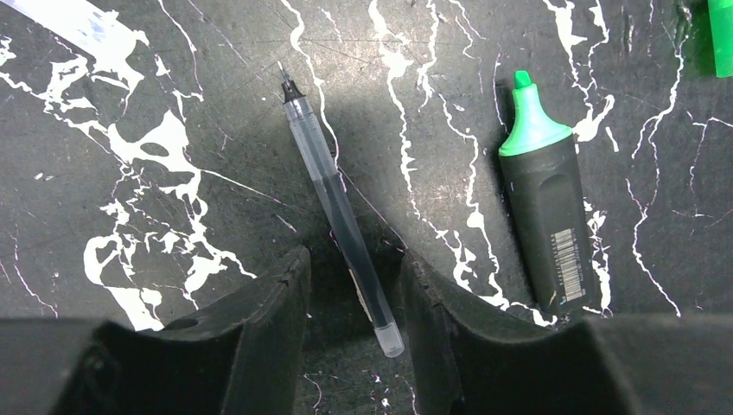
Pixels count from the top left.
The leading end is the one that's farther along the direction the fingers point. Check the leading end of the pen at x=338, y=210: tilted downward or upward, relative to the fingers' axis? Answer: up
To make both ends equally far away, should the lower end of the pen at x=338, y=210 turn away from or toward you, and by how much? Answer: turn it 17 deg toward me
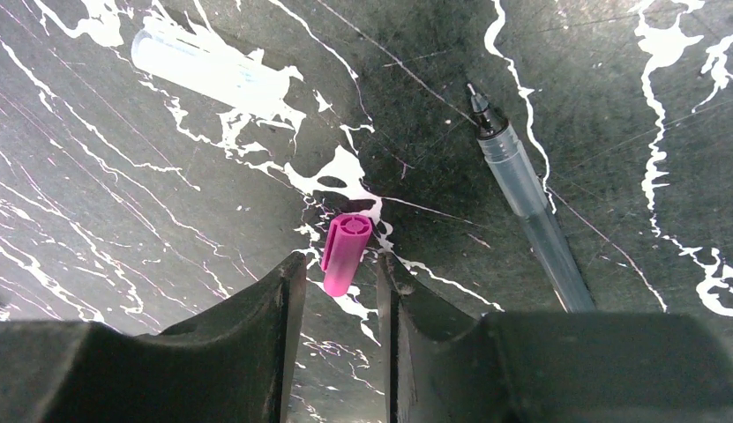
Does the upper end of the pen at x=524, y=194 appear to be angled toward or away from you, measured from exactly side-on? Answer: toward
